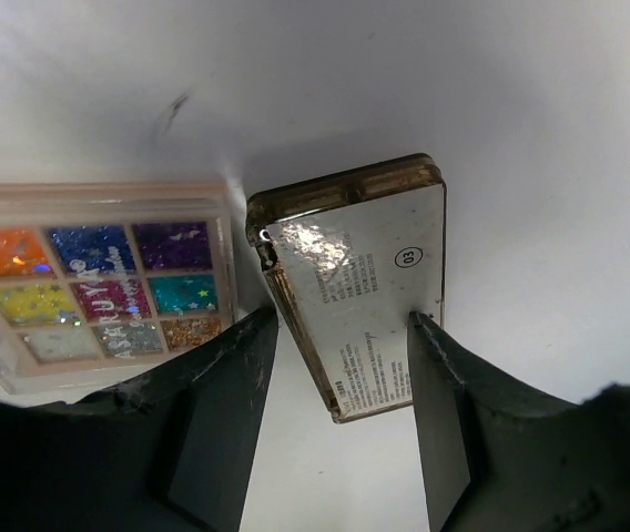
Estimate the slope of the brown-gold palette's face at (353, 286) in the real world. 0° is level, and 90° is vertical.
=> 2°
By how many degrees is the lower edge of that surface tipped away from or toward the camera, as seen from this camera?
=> 48° away from the camera
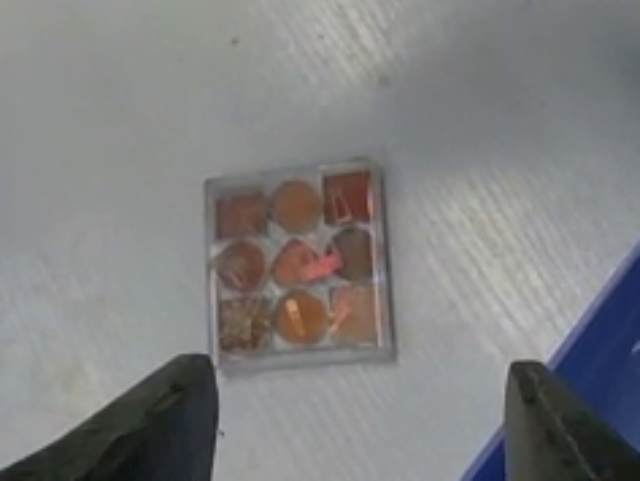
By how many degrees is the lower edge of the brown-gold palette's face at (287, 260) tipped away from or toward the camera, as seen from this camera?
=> 12° toward the camera
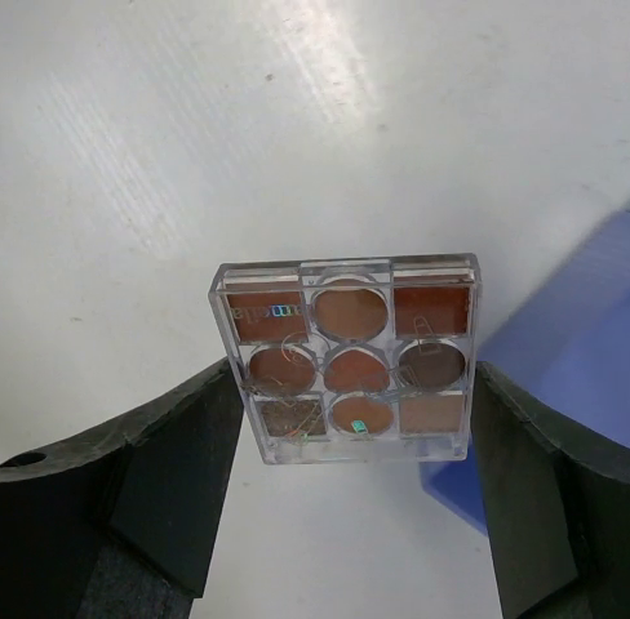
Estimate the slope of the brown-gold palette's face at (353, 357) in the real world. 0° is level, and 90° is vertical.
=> 17°
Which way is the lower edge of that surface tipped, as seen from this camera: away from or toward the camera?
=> away from the camera
